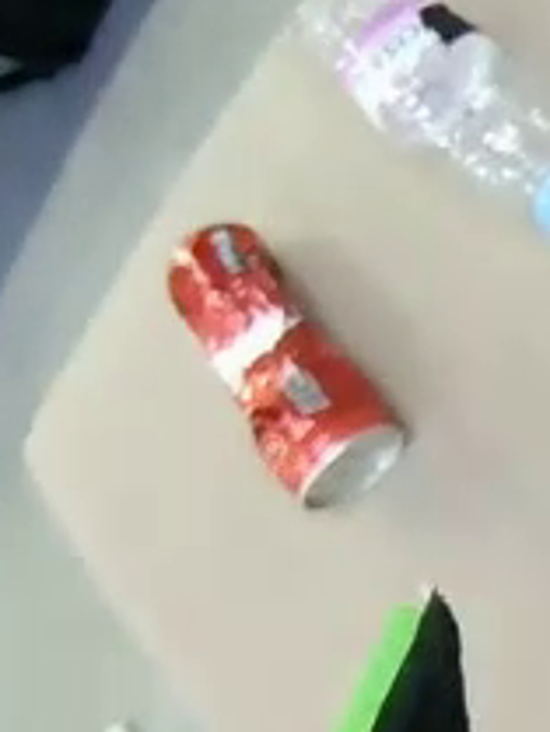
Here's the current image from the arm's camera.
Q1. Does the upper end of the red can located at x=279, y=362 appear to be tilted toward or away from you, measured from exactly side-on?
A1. away

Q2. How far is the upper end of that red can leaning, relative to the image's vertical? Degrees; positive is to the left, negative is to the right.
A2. 33

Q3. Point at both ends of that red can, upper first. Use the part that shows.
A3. x=196, y=232 and x=366, y=490

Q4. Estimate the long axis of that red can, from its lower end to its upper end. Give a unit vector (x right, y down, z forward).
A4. x=-0.50, y=-0.75, z=0.44

